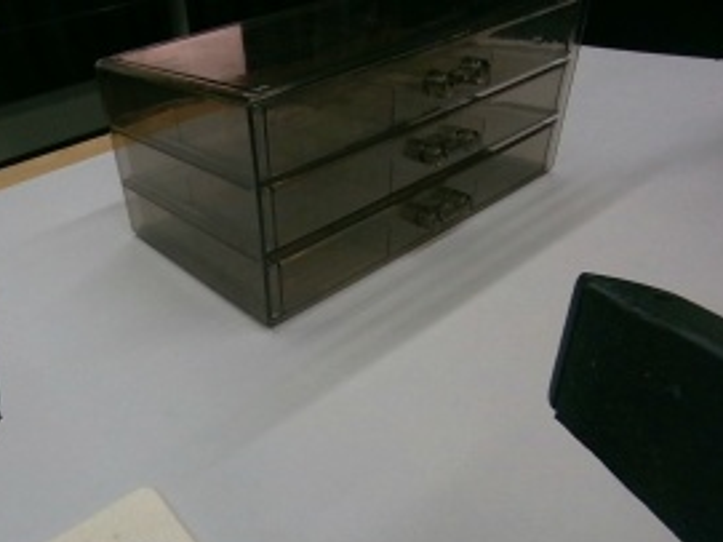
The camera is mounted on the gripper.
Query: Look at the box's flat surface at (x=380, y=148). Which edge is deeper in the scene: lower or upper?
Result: The lower edge.
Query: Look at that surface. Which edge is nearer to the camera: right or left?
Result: The left edge.
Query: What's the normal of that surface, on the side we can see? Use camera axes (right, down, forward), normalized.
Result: (0.73, 0.36, -0.58)
